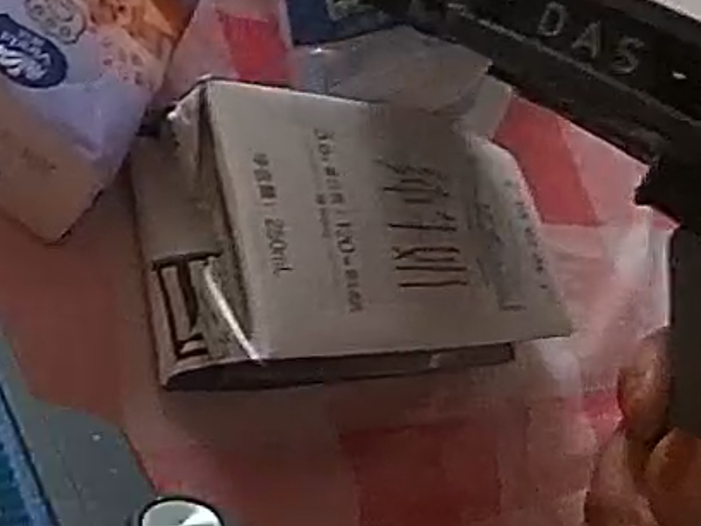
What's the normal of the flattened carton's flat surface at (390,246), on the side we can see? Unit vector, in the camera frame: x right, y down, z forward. x=0.77, y=-0.28, z=-0.58
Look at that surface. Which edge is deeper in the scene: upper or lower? Upper.
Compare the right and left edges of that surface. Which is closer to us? Left.
